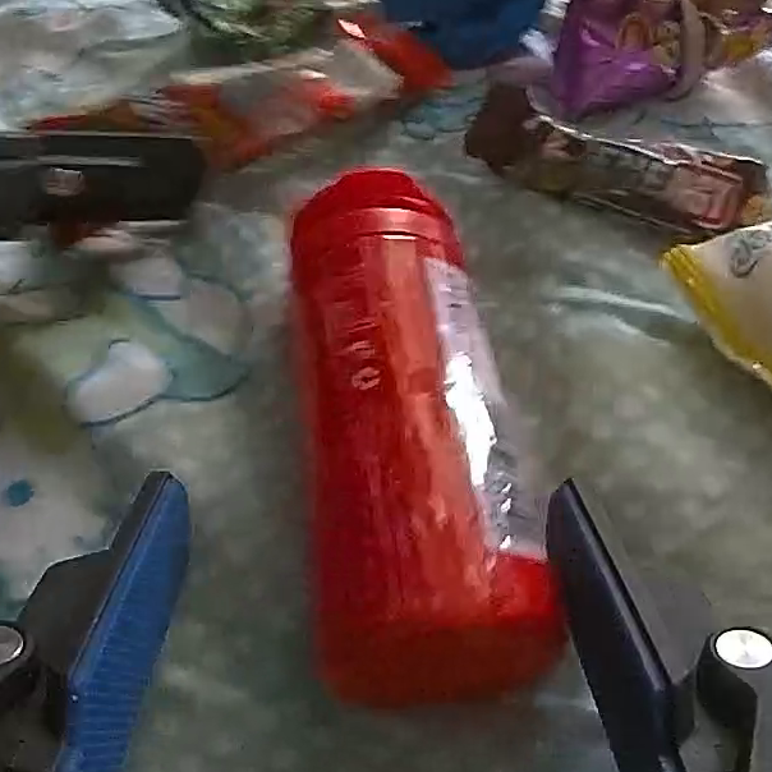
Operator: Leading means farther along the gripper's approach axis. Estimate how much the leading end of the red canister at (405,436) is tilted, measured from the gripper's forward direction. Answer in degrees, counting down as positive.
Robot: -31
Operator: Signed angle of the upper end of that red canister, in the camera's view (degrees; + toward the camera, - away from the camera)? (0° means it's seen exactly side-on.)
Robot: -38
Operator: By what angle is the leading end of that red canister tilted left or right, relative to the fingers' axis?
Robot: 8° left
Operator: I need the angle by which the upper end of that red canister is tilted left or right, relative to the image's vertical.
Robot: 10° left
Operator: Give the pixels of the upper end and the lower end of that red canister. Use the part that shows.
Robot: (359,169) and (449,701)
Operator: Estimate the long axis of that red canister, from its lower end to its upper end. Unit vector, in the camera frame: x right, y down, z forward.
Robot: x=-0.13, y=-0.79, z=0.60
